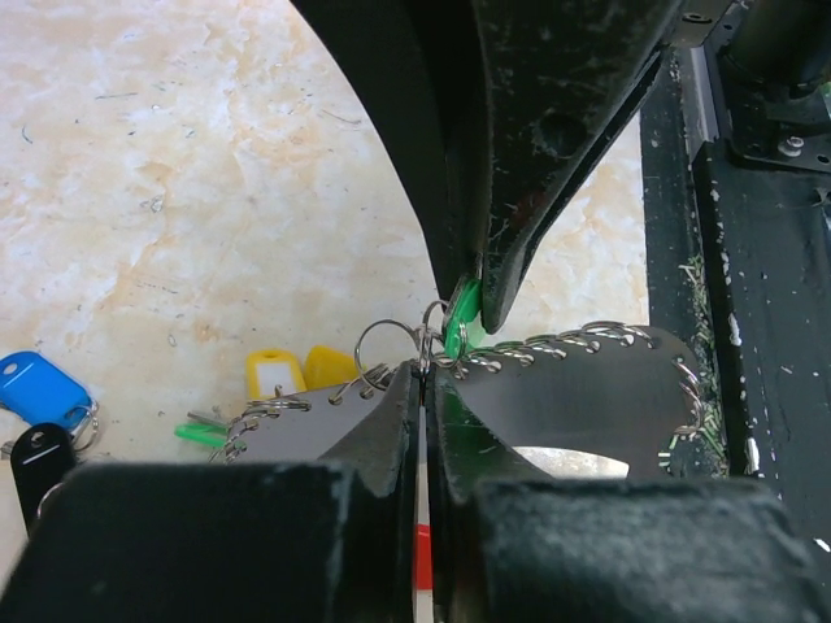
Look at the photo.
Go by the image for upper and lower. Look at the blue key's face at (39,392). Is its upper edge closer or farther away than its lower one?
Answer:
farther away
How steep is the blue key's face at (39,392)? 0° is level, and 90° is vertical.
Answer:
4 deg
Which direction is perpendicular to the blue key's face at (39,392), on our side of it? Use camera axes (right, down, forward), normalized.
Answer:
x=0.07, y=-0.58, z=-0.81
